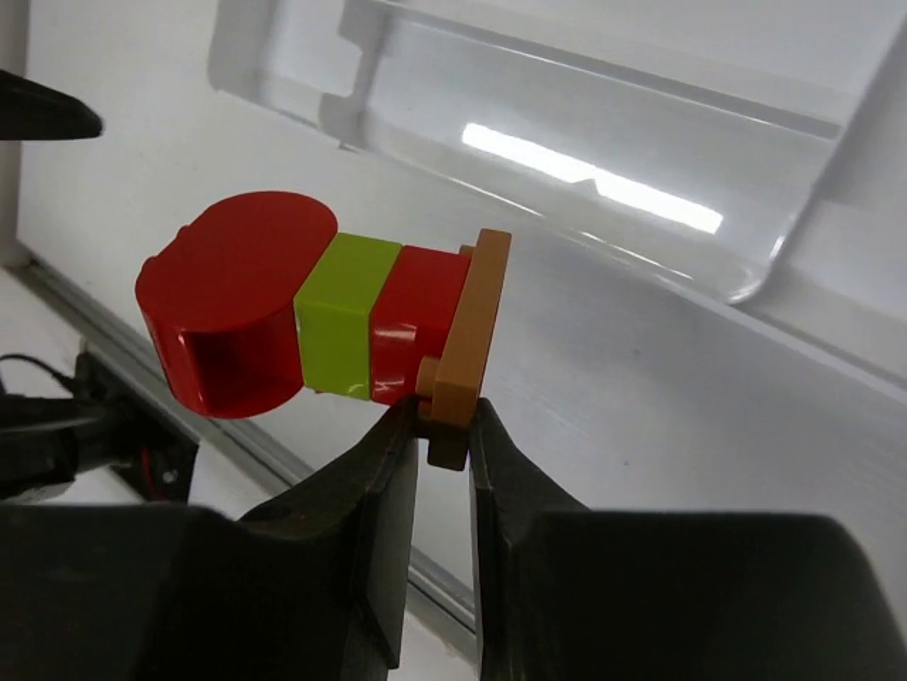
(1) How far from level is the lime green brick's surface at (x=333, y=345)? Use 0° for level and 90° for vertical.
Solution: 36°
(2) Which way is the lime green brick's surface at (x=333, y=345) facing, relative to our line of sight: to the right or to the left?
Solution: left
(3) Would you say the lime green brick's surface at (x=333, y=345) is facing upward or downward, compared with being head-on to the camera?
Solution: down
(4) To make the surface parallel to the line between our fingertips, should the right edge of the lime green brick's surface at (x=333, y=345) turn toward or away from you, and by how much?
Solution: turn it away from me by 8°
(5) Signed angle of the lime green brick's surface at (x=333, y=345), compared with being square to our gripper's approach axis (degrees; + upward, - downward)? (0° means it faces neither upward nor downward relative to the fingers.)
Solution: 10
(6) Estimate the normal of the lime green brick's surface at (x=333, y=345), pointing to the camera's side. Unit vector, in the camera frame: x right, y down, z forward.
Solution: [-0.16, 0.64, -0.76]
